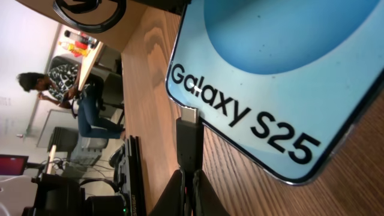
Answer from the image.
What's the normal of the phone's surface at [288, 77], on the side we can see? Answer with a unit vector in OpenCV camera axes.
[-0.70, 0.08, -0.71]
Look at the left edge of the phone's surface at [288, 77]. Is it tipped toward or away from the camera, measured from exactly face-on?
Away from the camera.
